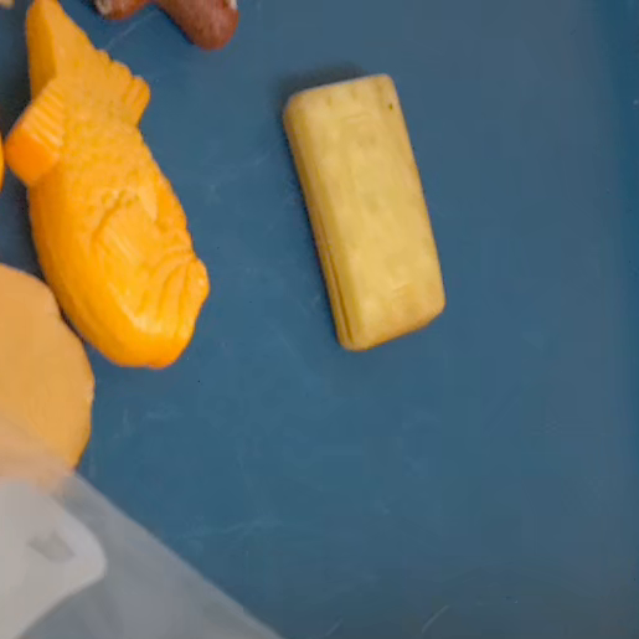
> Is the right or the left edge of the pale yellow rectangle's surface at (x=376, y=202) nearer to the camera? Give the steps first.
Normal (right, down, forward): [0.64, -0.30, -0.71]
Result: The left edge
